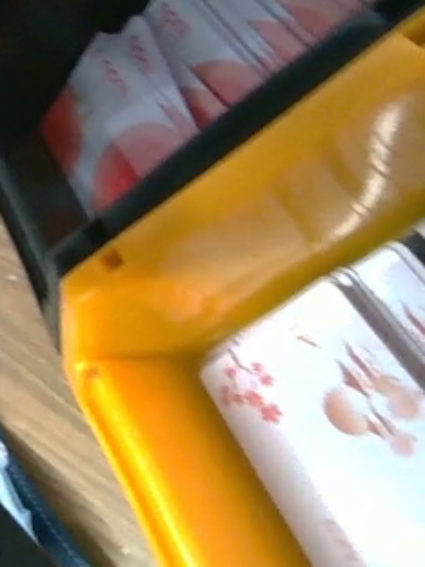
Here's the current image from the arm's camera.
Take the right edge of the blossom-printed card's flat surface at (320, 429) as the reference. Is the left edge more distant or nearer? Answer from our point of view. More distant.
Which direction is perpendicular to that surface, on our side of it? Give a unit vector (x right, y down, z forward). (-0.53, -0.07, -0.84)
